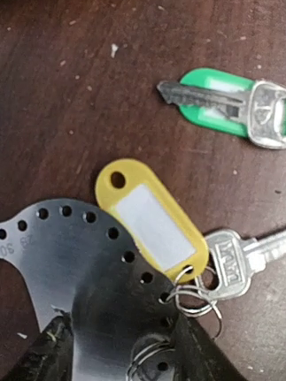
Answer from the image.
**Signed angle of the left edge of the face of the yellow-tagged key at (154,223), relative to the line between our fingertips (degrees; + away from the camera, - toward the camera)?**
8

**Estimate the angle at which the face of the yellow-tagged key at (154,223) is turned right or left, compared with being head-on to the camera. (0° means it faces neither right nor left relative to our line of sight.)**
3° left

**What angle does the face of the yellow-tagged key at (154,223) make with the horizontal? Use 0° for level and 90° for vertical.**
2°

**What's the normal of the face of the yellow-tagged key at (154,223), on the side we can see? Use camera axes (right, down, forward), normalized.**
(-0.09, 0.00, -1.00)

